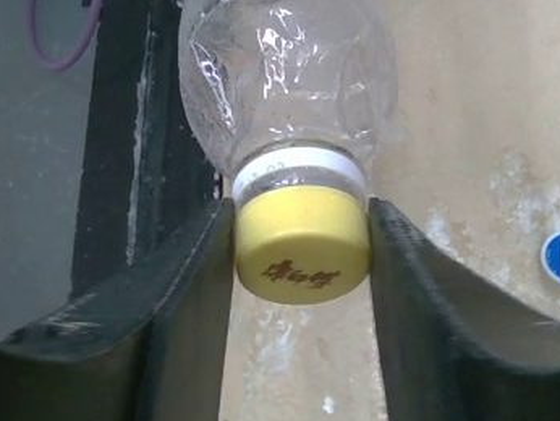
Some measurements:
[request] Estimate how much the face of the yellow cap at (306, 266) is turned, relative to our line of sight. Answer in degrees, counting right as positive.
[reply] 4
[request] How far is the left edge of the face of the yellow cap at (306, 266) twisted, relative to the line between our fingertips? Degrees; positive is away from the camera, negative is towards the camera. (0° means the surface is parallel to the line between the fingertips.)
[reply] -3
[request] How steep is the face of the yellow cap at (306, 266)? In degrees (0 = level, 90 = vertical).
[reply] 62°.
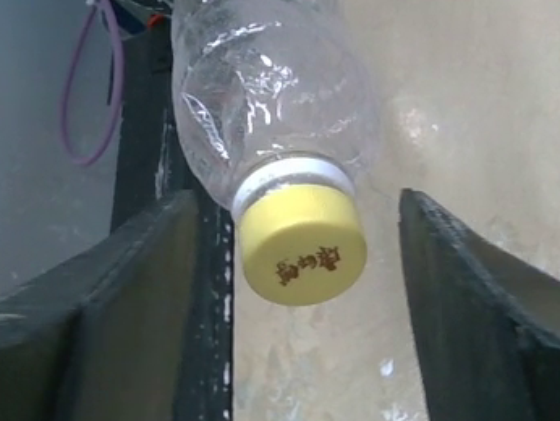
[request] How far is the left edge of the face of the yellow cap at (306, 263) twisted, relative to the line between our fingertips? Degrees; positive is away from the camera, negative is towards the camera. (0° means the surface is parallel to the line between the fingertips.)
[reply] -5
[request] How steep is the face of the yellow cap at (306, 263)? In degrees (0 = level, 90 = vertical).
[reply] 61°.
